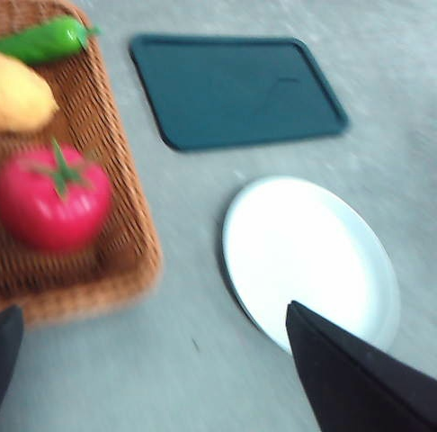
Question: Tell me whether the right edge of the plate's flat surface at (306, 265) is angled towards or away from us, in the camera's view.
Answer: away from us

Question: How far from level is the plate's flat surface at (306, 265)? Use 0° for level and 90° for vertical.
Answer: 1°

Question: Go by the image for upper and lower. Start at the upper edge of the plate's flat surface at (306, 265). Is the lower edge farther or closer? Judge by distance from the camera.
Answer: closer

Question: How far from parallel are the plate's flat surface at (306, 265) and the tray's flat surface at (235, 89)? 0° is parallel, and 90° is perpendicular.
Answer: 2°

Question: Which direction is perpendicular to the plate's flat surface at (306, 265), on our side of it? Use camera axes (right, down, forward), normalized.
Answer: x=0.42, y=-0.43, z=-0.80

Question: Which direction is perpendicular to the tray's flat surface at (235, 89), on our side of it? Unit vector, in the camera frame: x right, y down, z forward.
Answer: x=0.42, y=-0.46, z=-0.78

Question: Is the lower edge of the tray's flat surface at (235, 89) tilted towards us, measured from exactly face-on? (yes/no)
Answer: yes

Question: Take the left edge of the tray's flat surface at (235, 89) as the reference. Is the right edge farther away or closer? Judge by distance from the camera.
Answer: farther away

